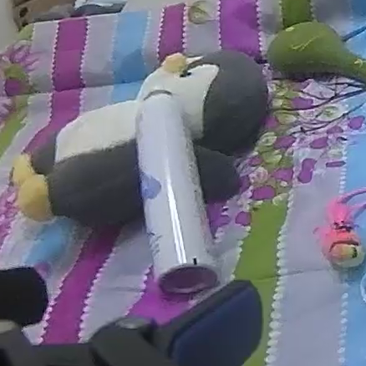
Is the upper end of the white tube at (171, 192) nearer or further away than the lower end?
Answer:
further away
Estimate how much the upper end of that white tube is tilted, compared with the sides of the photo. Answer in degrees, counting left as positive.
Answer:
11
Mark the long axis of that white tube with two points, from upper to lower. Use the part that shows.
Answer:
(154, 91) and (192, 293)
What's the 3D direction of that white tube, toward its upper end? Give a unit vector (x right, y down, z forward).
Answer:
[-0.16, -0.78, 0.60]
